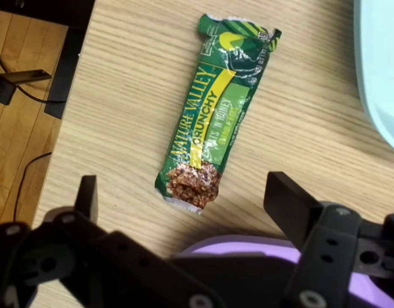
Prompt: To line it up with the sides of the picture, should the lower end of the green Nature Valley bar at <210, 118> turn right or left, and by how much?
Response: turn it right by 22 degrees

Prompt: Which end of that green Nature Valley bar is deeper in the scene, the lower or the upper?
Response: lower

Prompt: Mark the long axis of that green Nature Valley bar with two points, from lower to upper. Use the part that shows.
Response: <176, 205> and <249, 21>

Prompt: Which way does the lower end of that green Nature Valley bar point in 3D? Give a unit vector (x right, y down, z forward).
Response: x=-0.35, y=0.89, z=0.29

